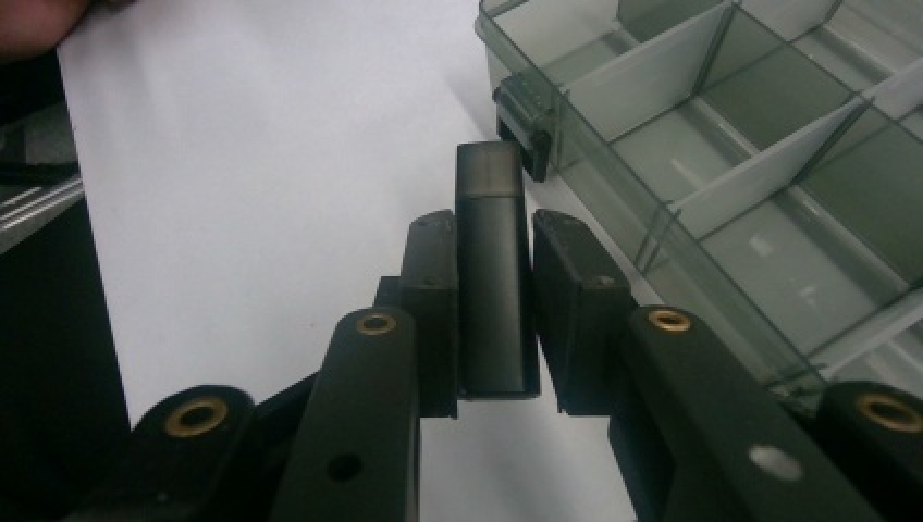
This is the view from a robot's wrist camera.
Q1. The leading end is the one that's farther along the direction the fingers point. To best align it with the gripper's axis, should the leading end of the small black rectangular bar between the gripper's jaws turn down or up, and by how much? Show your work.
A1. Ends: upper (486,143); lower (503,397)
Axis, lower to upper (right, down, forward): [-0.04, -0.93, 0.35]
Fingers: [-0.01, -0.31, 0.95]
Result: Turn it 51° down

